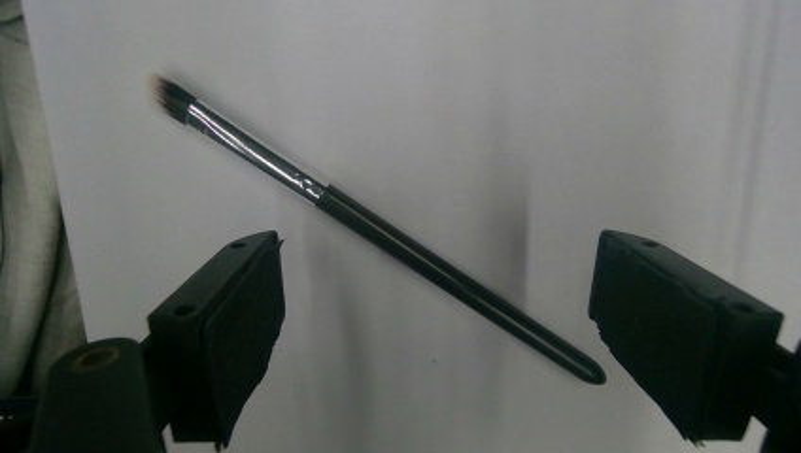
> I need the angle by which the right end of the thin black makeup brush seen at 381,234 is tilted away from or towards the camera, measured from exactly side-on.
7° away
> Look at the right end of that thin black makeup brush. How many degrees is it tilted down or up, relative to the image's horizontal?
33° down
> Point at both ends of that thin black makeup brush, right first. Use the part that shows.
604,380 and 150,82
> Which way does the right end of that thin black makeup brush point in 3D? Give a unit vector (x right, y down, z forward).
x=0.83, y=0.55, z=0.12
